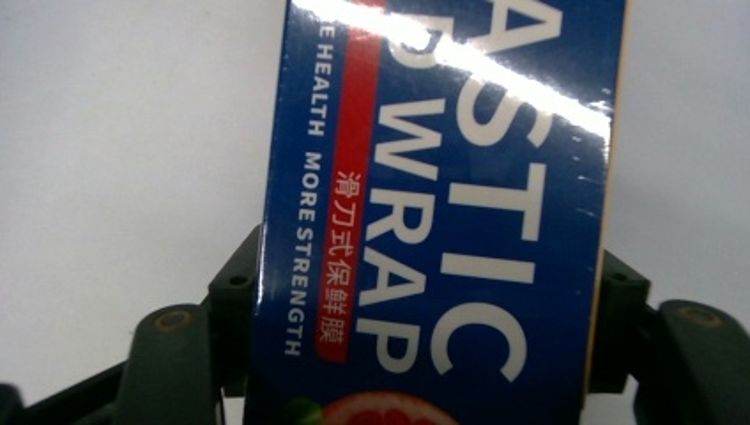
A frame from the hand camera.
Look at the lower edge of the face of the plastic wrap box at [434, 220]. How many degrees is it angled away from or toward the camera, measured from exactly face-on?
Away from the camera by 5 degrees
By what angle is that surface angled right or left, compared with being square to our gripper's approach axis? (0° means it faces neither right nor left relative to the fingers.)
Left by 9 degrees
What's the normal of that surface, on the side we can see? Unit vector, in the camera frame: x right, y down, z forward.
(-0.14, 0.08, -0.99)
